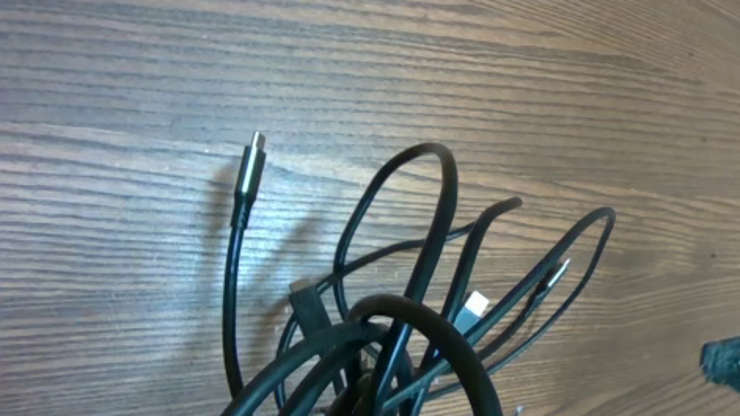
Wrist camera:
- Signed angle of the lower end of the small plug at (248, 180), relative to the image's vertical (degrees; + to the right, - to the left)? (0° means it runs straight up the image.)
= -13
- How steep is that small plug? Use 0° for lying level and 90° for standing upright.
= 0 degrees
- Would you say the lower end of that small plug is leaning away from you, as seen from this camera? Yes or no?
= no
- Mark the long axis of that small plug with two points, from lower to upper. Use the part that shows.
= (237, 227) and (260, 132)
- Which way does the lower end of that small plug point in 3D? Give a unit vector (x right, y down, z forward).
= (-0.18, 0.95, -0.26)
